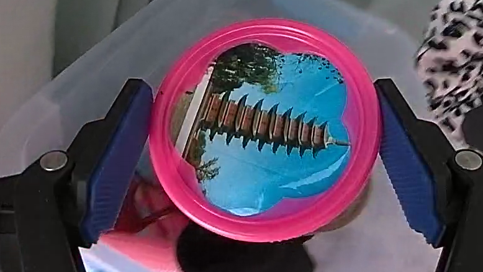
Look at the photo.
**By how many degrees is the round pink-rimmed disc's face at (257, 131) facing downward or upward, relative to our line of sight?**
14° upward.

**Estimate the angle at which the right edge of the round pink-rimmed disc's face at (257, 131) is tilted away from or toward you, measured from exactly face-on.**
4° toward me.

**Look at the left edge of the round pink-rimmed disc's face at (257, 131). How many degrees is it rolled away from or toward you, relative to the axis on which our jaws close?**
5° away from me.

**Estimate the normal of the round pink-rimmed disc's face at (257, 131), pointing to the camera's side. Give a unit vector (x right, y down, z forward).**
x=-0.11, y=-0.23, z=-0.97

